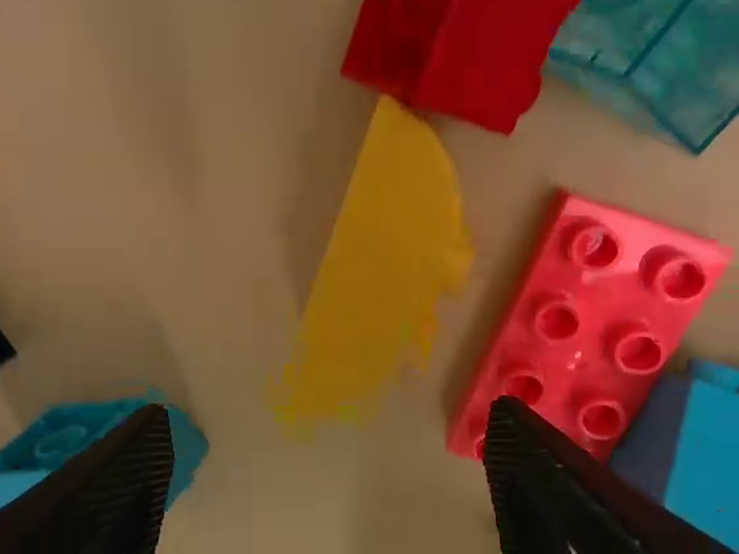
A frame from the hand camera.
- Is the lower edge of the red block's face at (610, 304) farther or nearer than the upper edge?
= Farther.
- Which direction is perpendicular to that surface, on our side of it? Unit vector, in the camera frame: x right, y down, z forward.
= x=-0.12, y=0.25, z=-0.96
